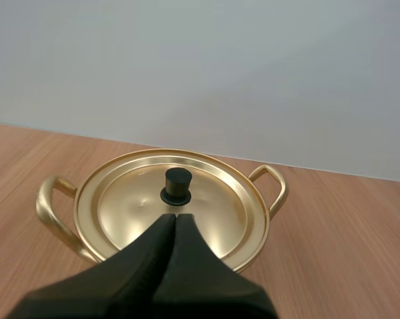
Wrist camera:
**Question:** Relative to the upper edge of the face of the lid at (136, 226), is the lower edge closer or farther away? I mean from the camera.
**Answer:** Closer

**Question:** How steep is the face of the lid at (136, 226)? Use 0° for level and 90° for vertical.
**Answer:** 2°

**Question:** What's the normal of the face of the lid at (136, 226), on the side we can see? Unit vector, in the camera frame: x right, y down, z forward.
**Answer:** (0.18, -0.85, -0.50)

